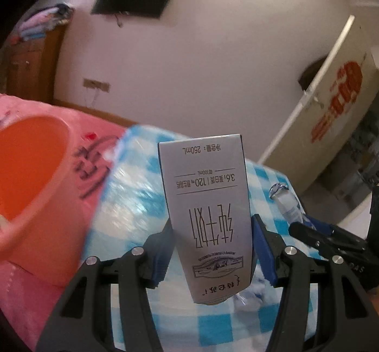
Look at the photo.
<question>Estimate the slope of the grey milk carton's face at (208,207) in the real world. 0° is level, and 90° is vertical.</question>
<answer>54 deg</answer>
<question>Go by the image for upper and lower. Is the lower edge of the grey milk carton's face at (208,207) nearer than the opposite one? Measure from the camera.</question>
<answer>no</answer>
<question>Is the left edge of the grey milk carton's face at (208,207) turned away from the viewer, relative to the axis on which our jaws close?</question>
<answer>no</answer>
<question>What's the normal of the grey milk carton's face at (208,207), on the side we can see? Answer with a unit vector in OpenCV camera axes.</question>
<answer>(0.02, 0.07, -1.00)</answer>
